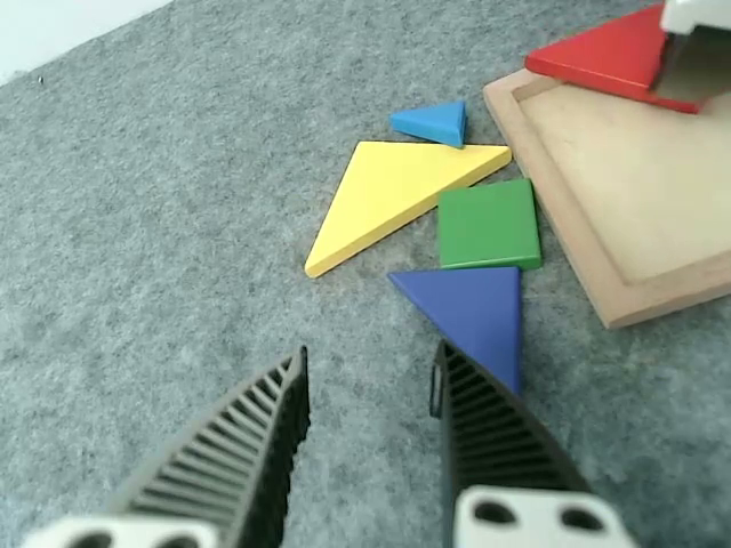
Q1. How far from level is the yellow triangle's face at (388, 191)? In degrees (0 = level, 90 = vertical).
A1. 3 degrees

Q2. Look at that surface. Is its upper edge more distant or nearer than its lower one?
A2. more distant

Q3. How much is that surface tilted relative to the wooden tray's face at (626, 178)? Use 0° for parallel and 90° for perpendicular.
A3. 3 degrees

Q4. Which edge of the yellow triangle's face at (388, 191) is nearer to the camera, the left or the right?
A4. the right edge

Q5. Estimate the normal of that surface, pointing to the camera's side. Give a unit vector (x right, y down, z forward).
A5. [-0.30, -0.48, -0.82]

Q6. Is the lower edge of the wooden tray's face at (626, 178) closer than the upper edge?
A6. yes

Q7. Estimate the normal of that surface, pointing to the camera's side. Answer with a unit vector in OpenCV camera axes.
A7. [-0.30, -0.44, -0.85]

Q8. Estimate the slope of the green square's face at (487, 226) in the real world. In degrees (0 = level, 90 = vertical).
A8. 1 degree

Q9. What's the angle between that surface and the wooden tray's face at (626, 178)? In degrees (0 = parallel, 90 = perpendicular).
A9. 1 degree

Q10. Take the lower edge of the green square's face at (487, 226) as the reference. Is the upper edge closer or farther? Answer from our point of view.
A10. farther

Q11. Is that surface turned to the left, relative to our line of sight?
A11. yes

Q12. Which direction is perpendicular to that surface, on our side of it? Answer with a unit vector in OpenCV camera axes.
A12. [-0.32, -0.45, -0.84]

